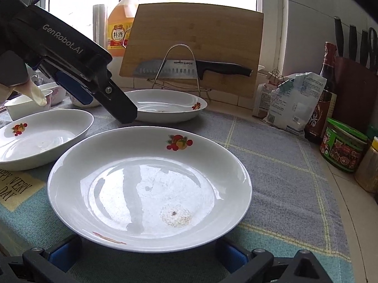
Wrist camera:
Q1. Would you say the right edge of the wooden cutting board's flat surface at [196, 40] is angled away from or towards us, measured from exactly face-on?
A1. towards

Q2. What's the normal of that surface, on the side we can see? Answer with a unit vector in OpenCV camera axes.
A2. [-0.23, -0.01, -0.97]

